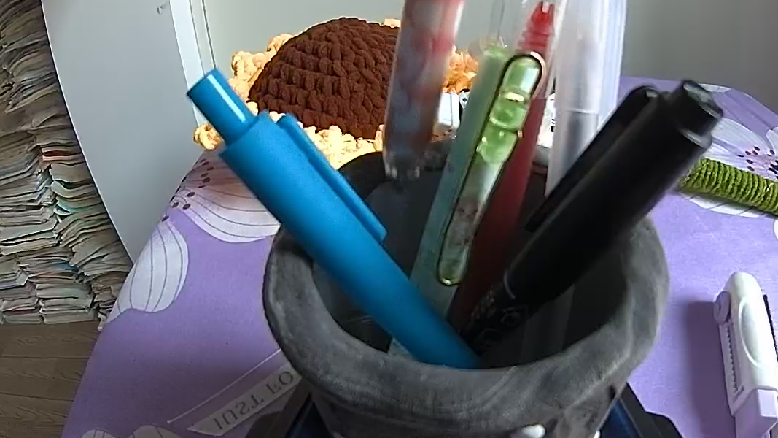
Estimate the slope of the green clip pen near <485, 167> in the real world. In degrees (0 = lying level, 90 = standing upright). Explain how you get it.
Ends: upper <530, 51>; lower <441, 284>
Axis, lower to upper (right, down, forward): (0.28, -0.90, -0.35)
Up: (-0.10, -0.80, -0.59)
Result: 64 deg.
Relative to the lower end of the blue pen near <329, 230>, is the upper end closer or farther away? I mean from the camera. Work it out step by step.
Ends: upper <202, 78>; lower <466, 376>
Axis, lower to upper (right, down, forward): (-0.58, -0.72, -0.38)
Result: Closer.
